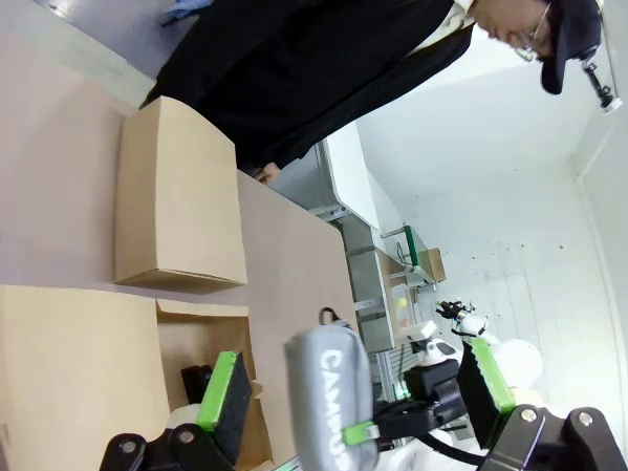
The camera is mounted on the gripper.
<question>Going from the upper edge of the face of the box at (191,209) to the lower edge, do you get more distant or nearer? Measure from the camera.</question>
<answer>Nearer</answer>
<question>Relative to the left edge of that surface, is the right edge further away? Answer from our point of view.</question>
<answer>Yes</answer>
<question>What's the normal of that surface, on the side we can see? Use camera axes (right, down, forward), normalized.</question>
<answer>(0.91, -0.24, -0.35)</answer>
